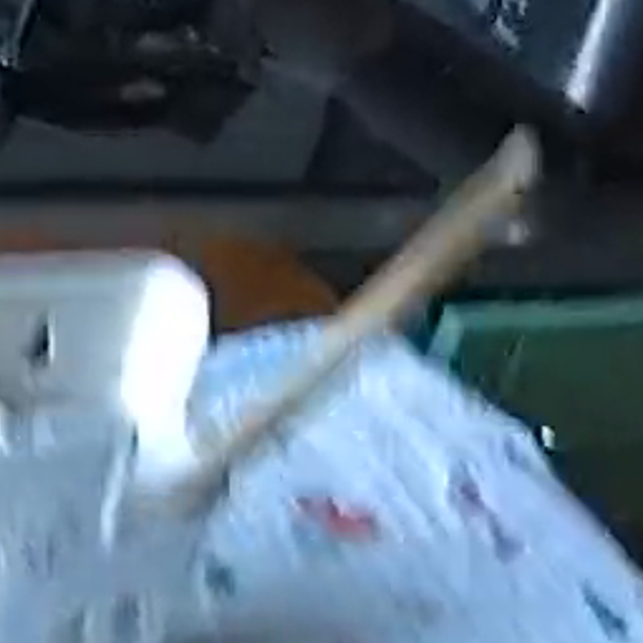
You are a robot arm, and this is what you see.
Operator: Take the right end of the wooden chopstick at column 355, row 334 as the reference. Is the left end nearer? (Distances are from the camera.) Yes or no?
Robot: no
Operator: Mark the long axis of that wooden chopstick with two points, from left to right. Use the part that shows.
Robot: column 160, row 514 and column 545, row 150
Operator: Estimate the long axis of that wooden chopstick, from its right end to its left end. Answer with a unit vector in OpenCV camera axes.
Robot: [-0.59, 0.57, 0.57]
